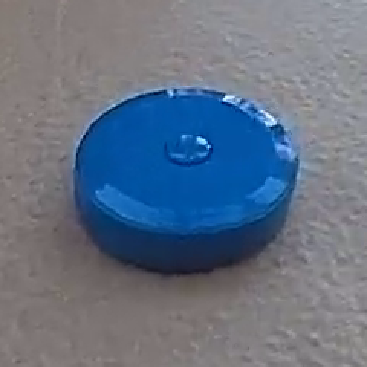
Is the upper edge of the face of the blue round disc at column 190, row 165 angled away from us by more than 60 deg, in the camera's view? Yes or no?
No

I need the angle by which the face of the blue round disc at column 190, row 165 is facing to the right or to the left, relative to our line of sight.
6 deg to the right

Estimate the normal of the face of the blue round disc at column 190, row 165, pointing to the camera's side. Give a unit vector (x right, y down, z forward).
(0.07, -0.72, -0.69)

